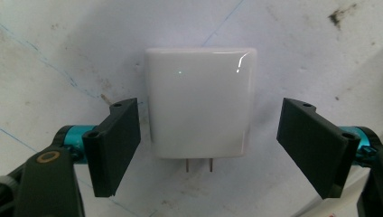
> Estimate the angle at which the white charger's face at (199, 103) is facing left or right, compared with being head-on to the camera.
2 degrees right
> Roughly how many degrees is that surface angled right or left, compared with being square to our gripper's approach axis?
0 degrees
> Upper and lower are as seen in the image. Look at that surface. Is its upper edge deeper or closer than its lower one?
closer
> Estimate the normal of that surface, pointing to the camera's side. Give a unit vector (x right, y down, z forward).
x=0.00, y=0.29, z=-0.96
